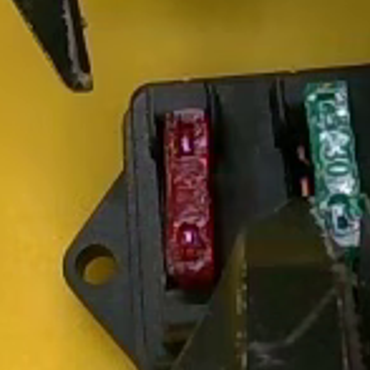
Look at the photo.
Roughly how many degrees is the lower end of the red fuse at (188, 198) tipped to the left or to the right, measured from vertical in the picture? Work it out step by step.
Ends: lower (188, 288); upper (189, 109)
Result: 0 deg
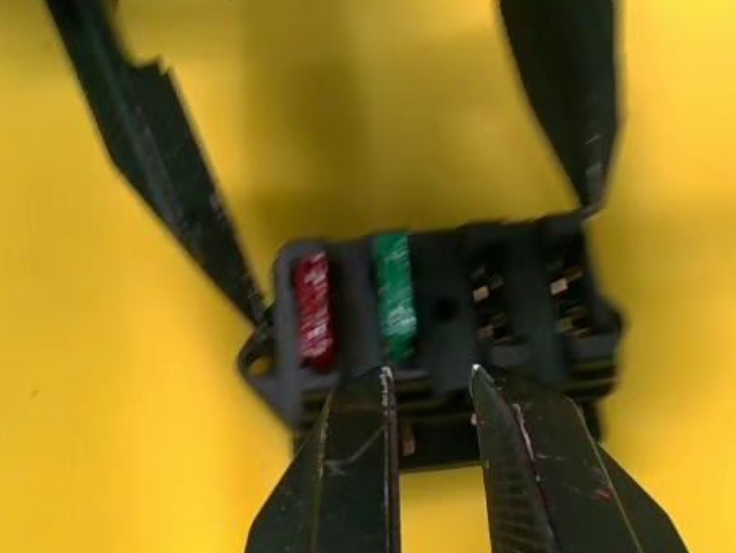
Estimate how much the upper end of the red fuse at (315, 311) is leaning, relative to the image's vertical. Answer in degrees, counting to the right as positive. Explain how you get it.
Ends: upper (308, 254); lower (321, 369)
Result: -7
